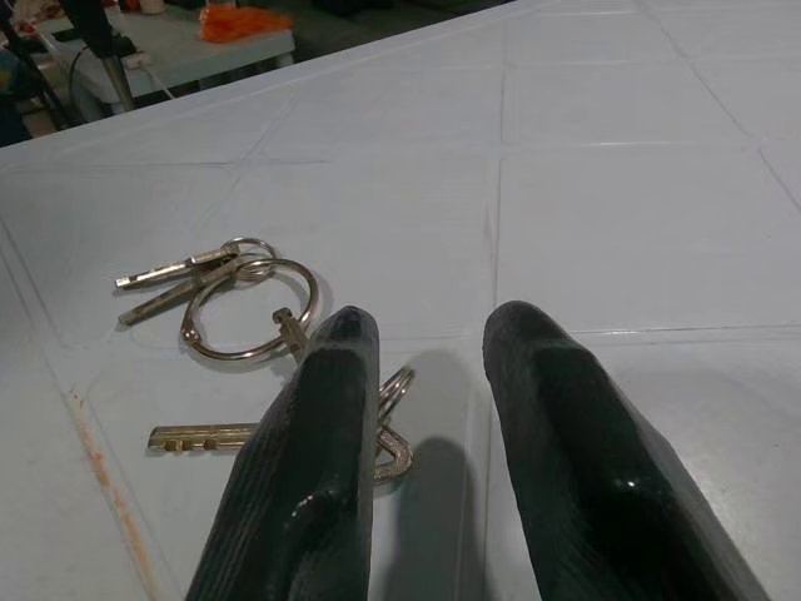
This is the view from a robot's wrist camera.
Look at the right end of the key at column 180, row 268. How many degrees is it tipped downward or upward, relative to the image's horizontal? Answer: Up by 17°
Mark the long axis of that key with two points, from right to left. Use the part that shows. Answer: column 239, row 250 and column 116, row 287
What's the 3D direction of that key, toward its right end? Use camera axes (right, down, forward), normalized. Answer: x=0.95, y=-0.31, z=0.11
